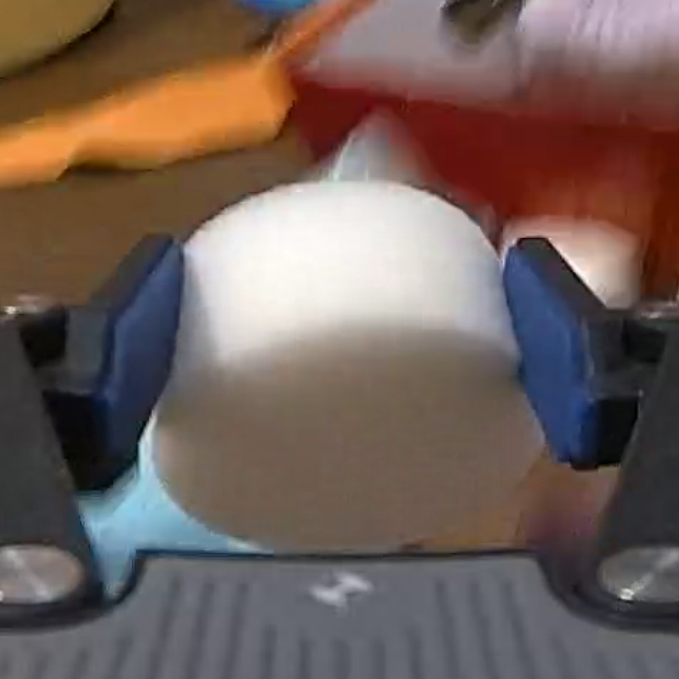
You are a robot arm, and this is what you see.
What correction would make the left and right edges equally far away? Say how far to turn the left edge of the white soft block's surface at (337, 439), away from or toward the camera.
Turn it away from the camera by 2 deg.

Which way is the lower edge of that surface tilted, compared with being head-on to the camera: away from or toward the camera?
Away from the camera.

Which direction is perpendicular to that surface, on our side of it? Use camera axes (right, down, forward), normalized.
[0.03, 0.62, -0.79]

